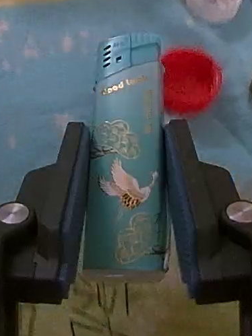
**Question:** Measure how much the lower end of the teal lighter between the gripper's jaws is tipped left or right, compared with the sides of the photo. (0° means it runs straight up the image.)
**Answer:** left by 1°

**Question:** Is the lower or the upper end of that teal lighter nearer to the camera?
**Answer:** the lower end

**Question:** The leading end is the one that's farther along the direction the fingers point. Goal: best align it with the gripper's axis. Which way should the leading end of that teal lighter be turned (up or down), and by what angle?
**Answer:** turn it down by 38°

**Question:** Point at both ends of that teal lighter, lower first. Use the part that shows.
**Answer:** column 123, row 284 and column 127, row 33

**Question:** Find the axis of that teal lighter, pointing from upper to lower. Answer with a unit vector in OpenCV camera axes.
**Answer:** [-0.02, 0.95, -0.30]

